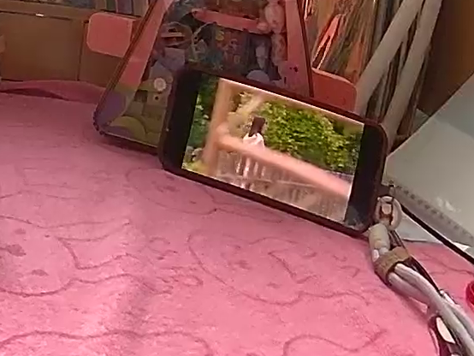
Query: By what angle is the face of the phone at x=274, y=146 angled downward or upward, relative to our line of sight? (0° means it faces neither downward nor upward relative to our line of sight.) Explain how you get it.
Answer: Normal (right, down, forward): [-0.02, -0.11, -0.99]
Result: 9 deg up.
